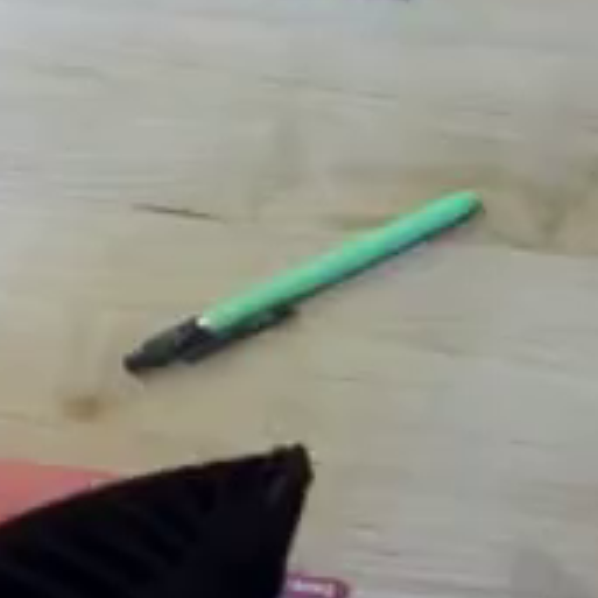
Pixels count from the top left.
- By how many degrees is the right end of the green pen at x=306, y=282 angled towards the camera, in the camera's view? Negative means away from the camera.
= 1
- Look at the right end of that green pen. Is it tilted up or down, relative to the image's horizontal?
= up
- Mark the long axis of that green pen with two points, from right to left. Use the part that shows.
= x=476, y=196 and x=128, y=372
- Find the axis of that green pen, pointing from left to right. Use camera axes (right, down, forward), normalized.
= (0.88, -0.47, -0.03)
